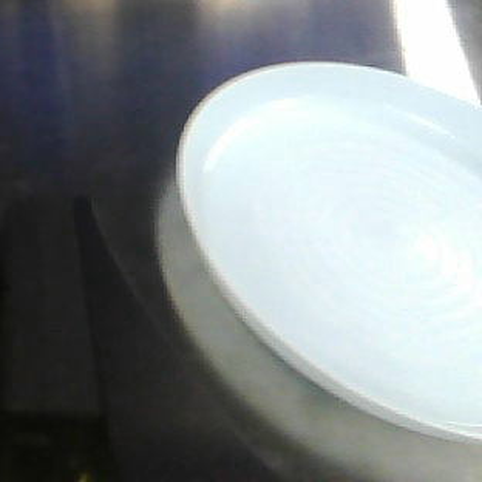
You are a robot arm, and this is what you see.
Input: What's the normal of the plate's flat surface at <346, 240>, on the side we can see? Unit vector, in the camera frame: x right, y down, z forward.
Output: (0.30, -0.60, -0.75)
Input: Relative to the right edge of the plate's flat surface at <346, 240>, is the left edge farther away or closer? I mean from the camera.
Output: Closer.
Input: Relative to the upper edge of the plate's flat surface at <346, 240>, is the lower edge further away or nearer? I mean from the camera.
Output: Nearer.
